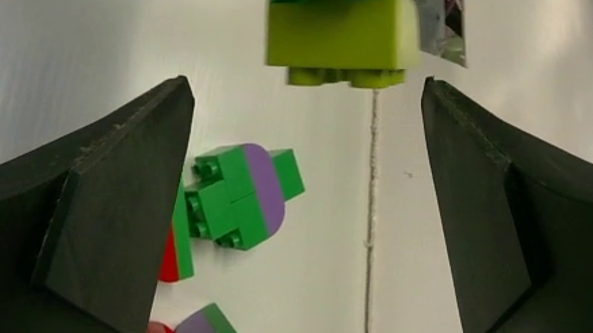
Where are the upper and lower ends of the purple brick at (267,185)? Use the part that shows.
(254,141) and (280,231)
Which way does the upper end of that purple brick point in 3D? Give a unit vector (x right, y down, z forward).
(-0.29, -0.94, -0.16)
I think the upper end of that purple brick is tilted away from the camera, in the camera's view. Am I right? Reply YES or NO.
NO
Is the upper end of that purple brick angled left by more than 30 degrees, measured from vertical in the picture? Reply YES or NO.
NO
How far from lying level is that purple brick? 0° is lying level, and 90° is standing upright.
1 degree.
